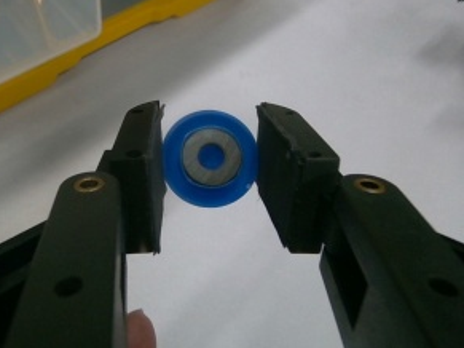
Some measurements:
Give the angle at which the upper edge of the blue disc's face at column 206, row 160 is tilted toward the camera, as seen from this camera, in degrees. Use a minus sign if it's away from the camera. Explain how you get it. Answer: Normal (right, down, forward): x=0.15, y=0.11, z=-0.98
Result: 4
